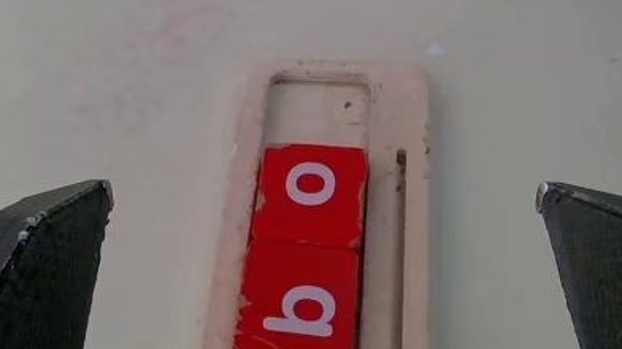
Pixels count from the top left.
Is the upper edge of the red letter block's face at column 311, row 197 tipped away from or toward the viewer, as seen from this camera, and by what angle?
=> 23° away
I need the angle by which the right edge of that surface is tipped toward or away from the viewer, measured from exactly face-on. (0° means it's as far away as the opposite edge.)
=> 3° toward
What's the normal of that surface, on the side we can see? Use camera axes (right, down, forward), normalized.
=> (-0.05, -0.42, -0.91)
